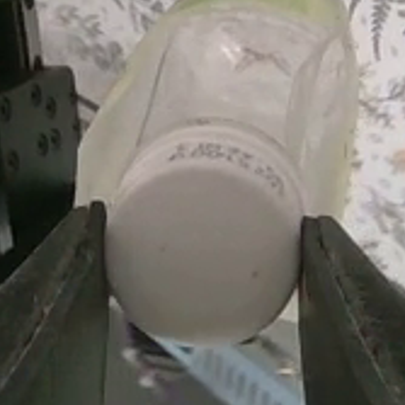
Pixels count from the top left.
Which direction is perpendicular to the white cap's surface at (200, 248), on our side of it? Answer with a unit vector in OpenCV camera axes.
(-0.06, 0.30, -0.95)

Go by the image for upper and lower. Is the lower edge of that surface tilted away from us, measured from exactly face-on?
Yes.

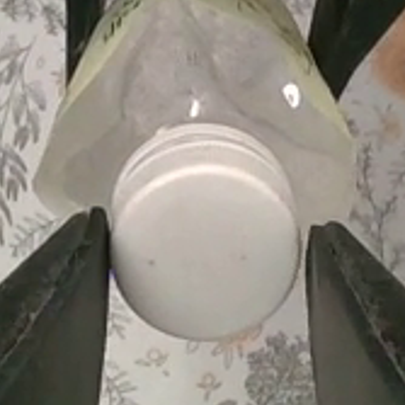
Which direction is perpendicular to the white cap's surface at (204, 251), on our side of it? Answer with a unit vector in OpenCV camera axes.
(0.03, 0.36, -0.93)

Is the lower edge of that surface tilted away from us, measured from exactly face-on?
Yes.

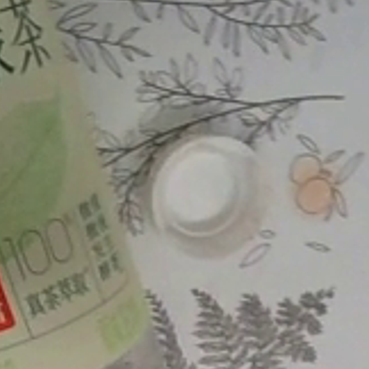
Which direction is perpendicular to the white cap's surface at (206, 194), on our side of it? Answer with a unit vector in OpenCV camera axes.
(0.21, 0.30, -0.93)

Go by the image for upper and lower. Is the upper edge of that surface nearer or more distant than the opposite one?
Nearer.

